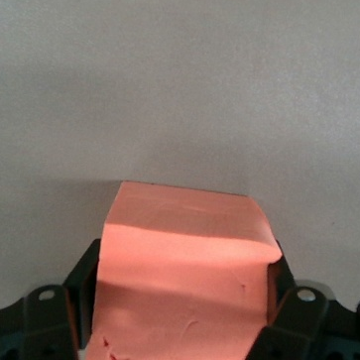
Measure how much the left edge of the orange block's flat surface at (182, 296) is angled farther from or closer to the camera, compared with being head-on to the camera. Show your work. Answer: Normal (right, down, forward): [0.02, 0.09, -1.00]
Result: closer by 2 deg
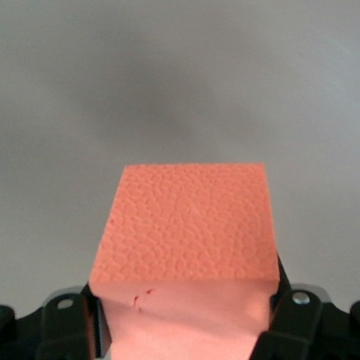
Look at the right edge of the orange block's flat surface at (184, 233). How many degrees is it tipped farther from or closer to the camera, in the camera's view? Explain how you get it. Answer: Normal (right, down, forward): [-0.05, -0.79, -0.62]
Result: closer by 4 deg
